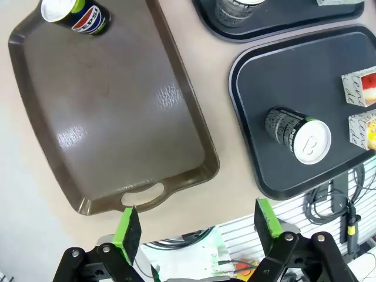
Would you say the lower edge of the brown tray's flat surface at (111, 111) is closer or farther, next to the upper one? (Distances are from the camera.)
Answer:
farther
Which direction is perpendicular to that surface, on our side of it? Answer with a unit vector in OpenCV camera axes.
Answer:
(-0.03, 0.28, -0.96)
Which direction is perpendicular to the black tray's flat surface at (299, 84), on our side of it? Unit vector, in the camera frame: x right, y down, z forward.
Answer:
(-0.02, 0.28, -0.96)
